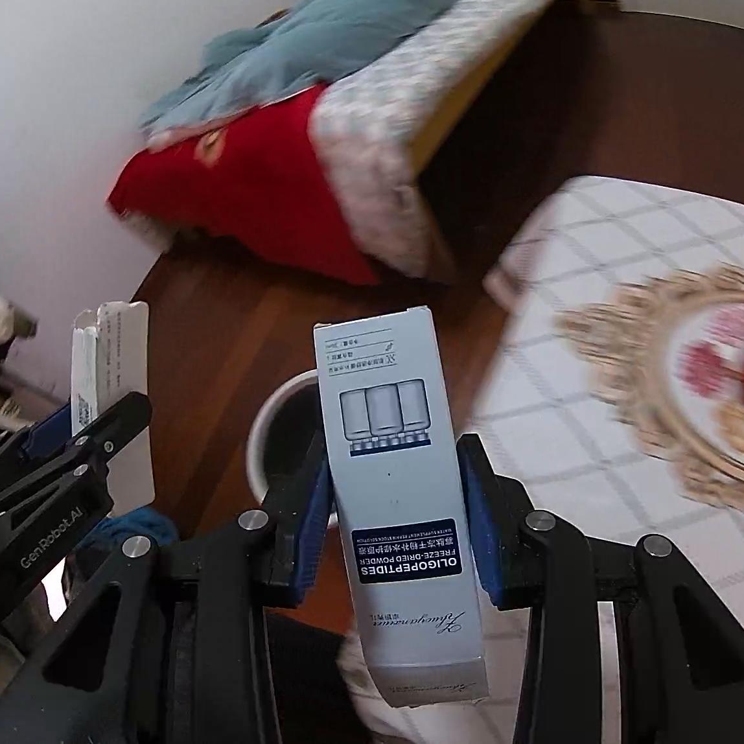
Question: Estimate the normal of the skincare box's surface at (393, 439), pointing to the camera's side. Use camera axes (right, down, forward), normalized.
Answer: (-0.20, -0.15, -0.97)

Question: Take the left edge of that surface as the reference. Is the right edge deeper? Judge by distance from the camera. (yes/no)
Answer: no

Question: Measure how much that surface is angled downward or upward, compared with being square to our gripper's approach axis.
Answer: upward by 28°

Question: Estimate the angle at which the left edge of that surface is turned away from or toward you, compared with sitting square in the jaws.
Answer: away from me by 9°

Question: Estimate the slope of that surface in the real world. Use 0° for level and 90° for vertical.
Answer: 22°

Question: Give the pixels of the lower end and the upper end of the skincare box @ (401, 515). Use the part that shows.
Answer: (435, 710) and (370, 314)

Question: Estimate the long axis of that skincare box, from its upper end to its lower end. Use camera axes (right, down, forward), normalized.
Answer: (0.14, 0.98, -0.13)

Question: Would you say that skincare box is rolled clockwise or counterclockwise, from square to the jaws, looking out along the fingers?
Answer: counterclockwise

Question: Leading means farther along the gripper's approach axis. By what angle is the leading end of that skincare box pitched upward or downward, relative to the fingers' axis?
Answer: upward by 64°

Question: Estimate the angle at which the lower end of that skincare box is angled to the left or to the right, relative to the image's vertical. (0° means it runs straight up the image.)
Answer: to the right by 9°

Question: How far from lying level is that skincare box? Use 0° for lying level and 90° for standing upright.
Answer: 21°

